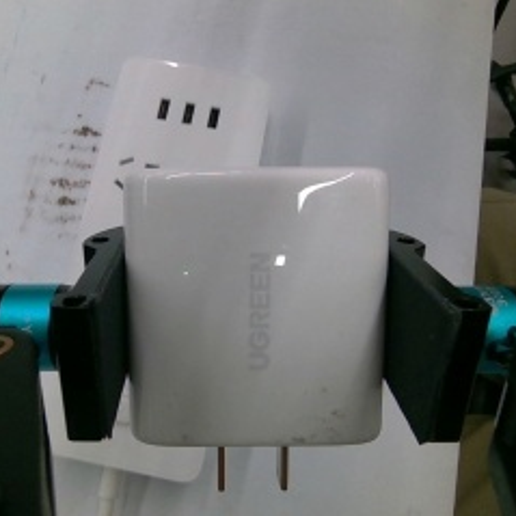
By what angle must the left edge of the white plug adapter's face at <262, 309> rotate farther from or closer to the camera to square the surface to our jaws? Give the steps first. Normal (right, down, forward): (0.06, 0.11, -0.99)
Line between the fingertips: (0.99, 0.00, 0.11)
Result: Turn it 3° closer to the camera
